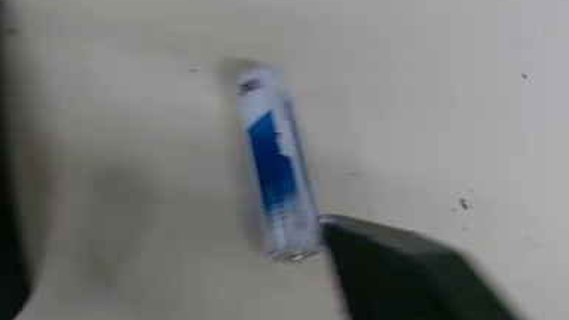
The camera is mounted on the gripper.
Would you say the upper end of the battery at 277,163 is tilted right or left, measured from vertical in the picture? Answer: Left
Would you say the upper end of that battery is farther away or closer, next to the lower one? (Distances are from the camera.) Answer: Farther away
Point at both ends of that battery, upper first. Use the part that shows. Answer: 255,66 and 298,259
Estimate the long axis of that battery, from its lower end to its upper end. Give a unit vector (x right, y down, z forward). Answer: (-0.20, -0.88, 0.43)
